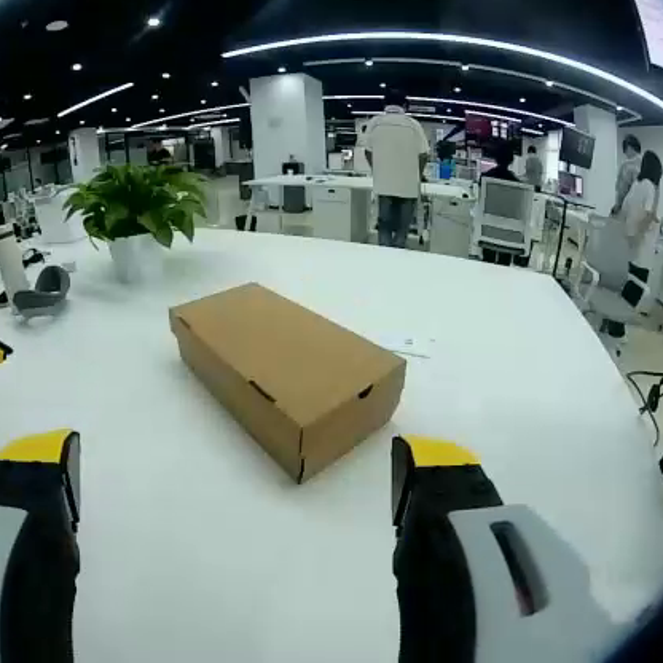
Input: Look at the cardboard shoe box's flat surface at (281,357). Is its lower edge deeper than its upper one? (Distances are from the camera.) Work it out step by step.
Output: Normal (right, down, forward): [0.05, -0.84, -0.54]
Result: No.
